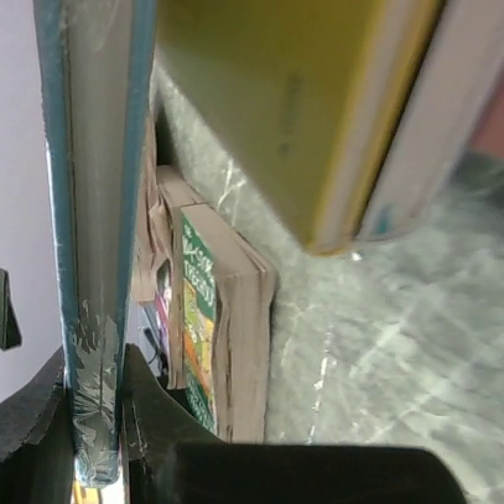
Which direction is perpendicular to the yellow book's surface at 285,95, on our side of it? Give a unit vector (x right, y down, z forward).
[-0.90, 0.18, -0.39]
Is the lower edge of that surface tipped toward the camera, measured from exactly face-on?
no
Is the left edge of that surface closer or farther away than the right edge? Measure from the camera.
farther away
